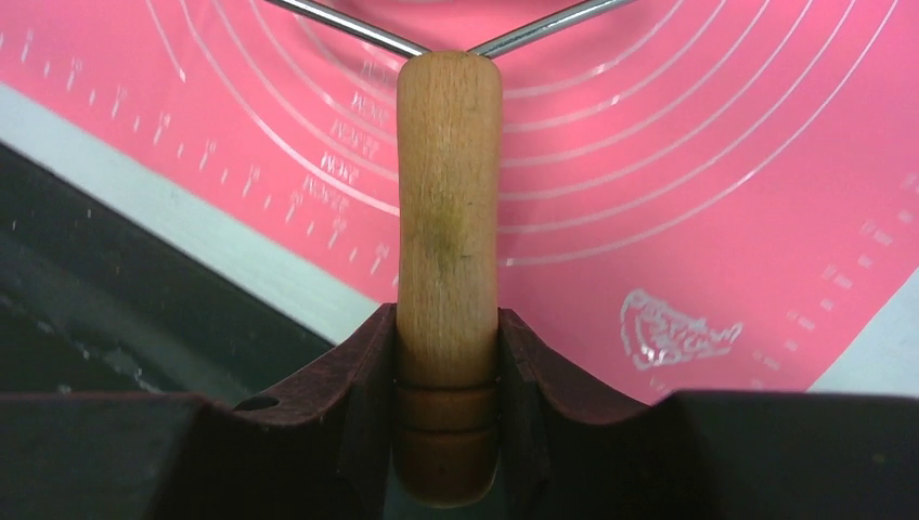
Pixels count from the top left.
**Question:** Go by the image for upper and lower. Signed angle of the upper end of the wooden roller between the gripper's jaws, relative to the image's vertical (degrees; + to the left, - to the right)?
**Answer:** 0

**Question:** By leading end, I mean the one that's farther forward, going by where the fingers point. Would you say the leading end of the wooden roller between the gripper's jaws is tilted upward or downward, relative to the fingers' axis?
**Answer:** Up

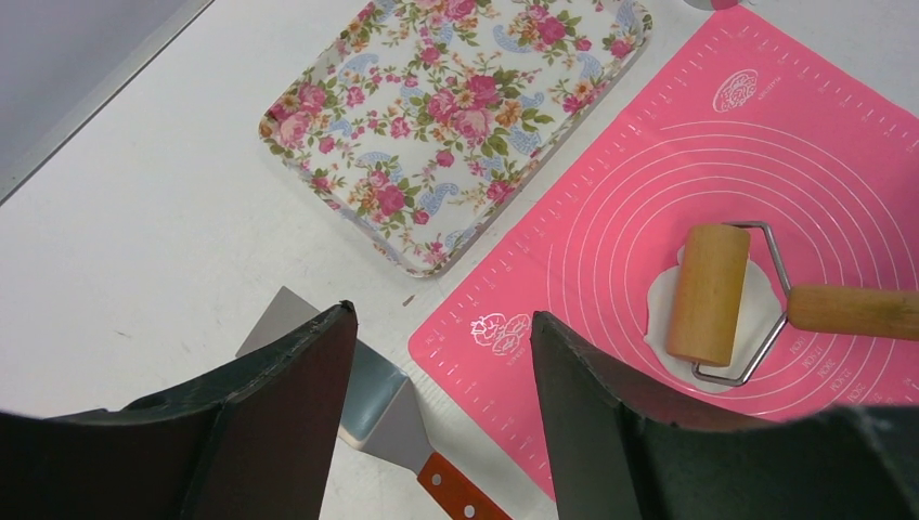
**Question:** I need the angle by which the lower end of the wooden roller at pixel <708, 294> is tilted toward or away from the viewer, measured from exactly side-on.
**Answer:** 7° toward

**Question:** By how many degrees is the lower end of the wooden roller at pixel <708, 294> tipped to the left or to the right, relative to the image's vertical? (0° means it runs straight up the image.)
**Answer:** 8° left

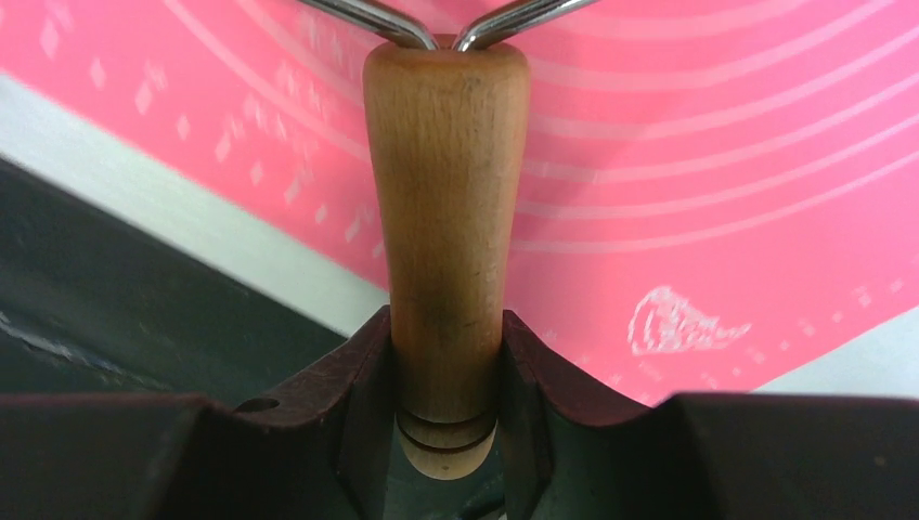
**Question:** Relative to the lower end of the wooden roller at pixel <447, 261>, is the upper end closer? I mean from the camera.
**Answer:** Yes

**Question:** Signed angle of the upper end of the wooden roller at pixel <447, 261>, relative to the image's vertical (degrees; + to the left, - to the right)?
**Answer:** -1

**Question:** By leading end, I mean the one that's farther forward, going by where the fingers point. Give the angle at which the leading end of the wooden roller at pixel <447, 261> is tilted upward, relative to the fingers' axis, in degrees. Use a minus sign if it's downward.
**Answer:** 71

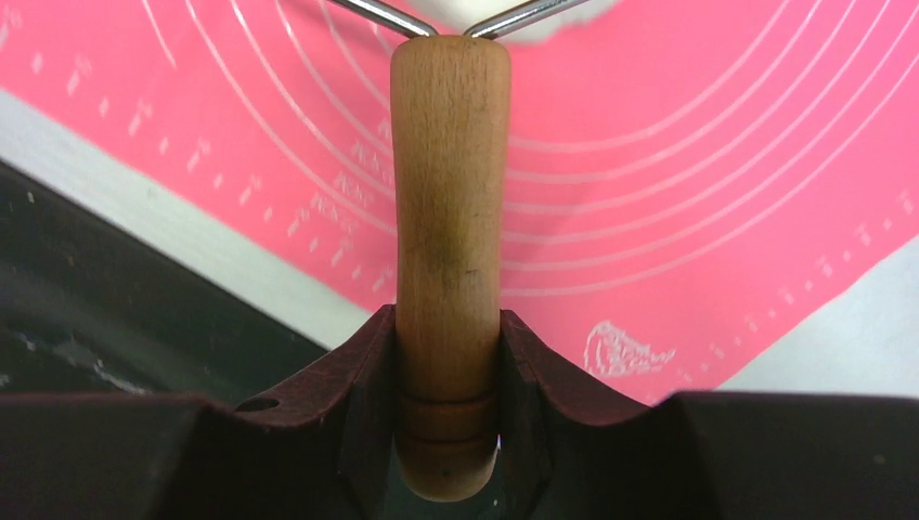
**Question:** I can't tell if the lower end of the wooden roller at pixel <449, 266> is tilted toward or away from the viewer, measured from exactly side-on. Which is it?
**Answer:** Away

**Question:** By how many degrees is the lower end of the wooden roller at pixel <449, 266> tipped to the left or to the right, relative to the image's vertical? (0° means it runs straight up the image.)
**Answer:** 1° left

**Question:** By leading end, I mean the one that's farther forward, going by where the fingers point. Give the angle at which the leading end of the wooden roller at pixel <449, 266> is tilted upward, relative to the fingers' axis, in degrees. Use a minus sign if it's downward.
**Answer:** 54

